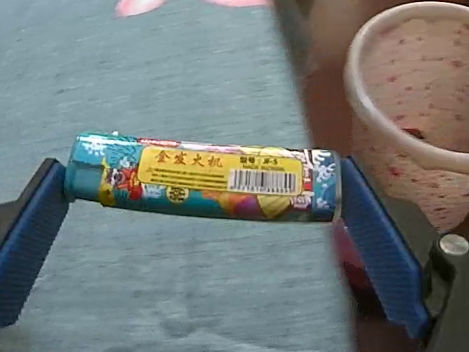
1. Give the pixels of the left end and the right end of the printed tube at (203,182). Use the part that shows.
(67,167) and (339,187)
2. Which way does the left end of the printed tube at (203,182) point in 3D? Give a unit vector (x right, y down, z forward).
[-0.99, -0.06, -0.15]
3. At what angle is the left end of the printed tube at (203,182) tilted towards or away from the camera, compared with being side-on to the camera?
5 deg towards
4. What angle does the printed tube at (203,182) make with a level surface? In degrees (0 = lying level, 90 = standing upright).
16 deg
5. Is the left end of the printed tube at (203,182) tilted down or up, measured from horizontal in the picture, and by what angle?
4 deg up
